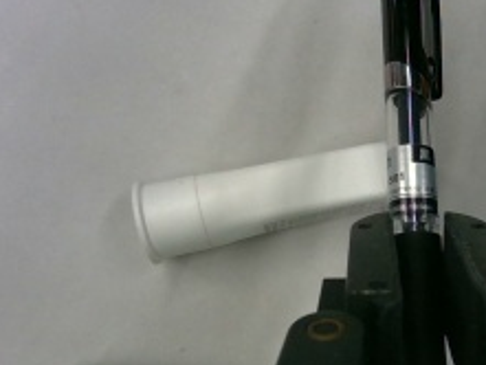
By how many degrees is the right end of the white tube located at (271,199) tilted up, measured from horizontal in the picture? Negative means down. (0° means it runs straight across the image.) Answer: 12
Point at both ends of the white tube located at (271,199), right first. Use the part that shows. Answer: (391,174) and (137,226)
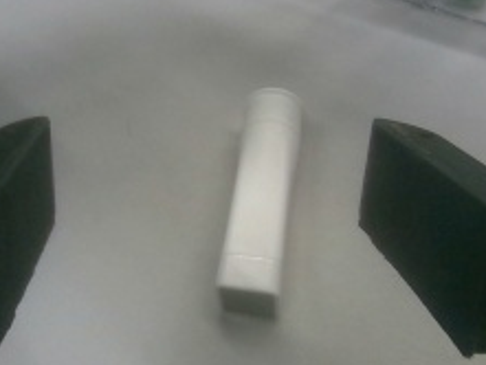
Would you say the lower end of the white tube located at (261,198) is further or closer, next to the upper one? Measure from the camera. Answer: closer
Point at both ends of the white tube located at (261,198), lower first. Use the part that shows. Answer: (245,314) and (276,89)
